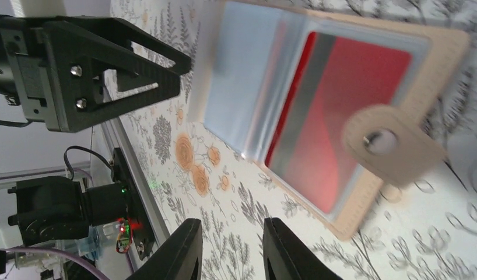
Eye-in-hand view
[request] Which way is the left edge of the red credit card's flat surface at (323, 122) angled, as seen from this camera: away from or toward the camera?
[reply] Away from the camera.
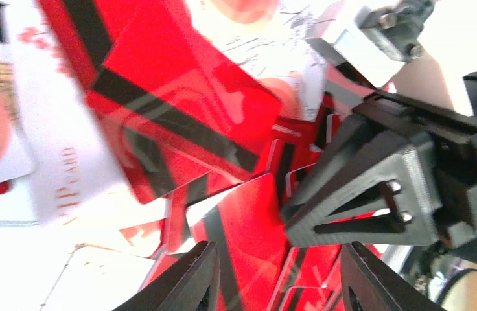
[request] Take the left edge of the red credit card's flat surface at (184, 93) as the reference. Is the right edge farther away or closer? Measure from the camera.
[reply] Farther away.
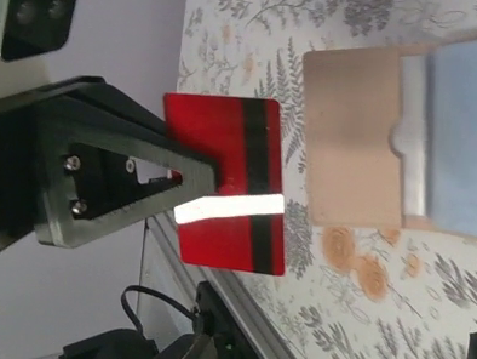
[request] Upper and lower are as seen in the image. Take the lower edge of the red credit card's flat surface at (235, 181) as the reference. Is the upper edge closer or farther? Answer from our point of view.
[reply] Closer.
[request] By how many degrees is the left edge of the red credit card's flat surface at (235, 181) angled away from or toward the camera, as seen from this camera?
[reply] 25 degrees away from the camera.
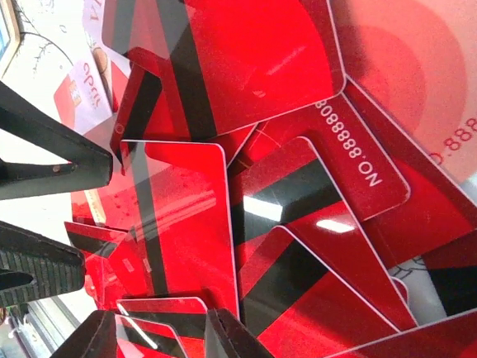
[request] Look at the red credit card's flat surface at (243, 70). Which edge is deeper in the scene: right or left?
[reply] The left edge.
